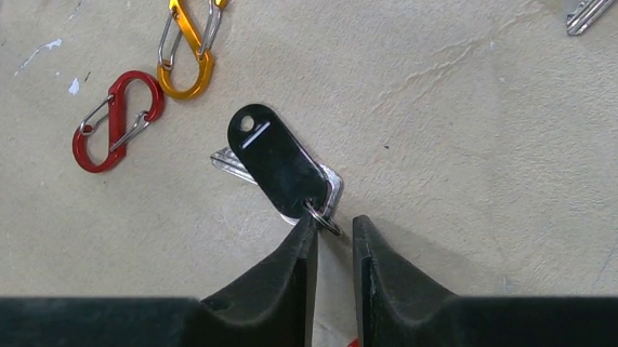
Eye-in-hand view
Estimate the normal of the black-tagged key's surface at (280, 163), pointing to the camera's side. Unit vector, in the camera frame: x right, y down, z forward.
x=-0.31, y=0.01, z=-0.95
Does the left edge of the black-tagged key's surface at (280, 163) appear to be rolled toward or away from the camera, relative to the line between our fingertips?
away from the camera
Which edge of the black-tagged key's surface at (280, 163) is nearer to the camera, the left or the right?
the right edge
